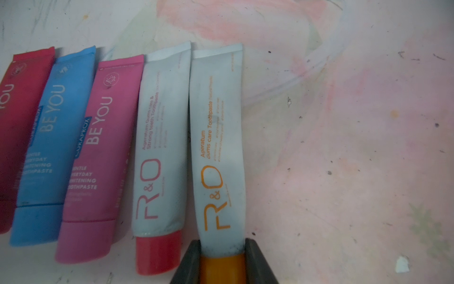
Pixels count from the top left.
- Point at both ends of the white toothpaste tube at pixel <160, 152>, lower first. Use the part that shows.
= <157, 273> and <163, 34>
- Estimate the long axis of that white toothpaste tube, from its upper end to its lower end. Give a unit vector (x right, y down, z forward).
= (0.09, 0.94, -0.32)
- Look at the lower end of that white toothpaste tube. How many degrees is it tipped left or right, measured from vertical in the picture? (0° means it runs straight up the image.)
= 2° left
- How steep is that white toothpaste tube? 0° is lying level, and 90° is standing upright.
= 5°
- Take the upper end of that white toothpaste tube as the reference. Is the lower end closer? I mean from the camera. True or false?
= true
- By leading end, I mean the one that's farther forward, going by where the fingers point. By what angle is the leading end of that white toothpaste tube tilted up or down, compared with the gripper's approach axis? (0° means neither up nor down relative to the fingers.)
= 47° up
